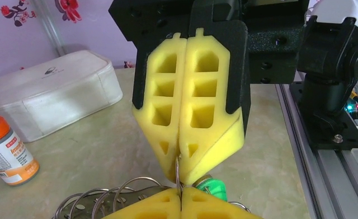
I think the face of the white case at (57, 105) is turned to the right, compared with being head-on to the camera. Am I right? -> yes
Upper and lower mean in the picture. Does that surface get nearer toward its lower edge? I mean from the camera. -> no
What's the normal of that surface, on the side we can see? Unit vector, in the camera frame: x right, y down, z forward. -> (0.59, 0.35, -0.72)
